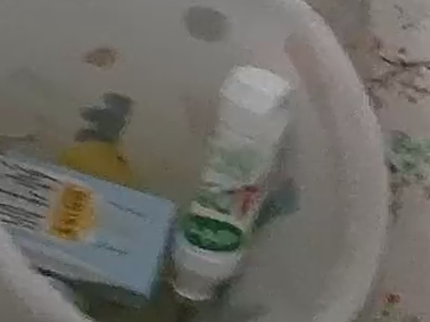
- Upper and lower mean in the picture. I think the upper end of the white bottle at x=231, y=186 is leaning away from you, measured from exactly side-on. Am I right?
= no
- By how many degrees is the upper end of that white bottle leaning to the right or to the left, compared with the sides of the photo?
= right by 18°
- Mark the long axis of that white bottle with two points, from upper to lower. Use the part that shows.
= x=265, y=69 and x=191, y=302
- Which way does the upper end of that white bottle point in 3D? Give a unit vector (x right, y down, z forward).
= (0.27, -0.89, -0.36)
